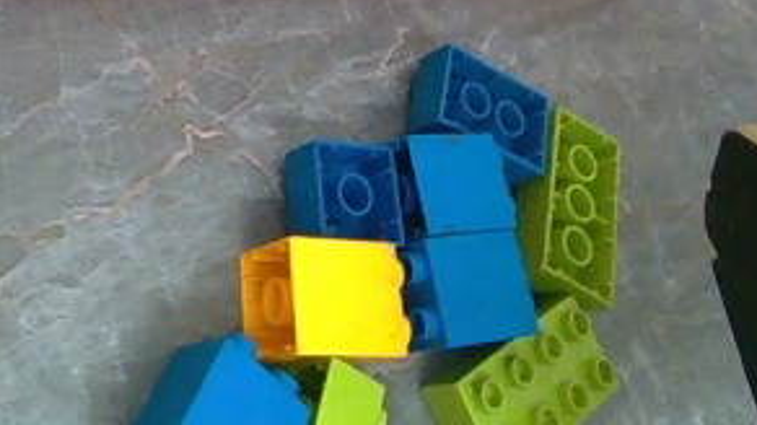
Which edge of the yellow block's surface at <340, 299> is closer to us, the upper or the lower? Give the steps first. Normal (right, down, forward): [0.58, -0.21, -0.79]
Result: lower
